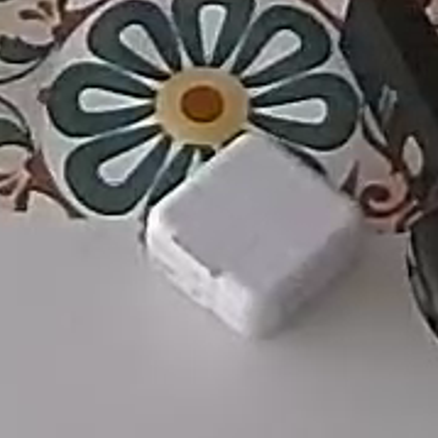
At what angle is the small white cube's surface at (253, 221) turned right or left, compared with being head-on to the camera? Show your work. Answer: Normal (right, down, forward): x=0.02, y=-0.42, z=-0.91
Result: 2 degrees right
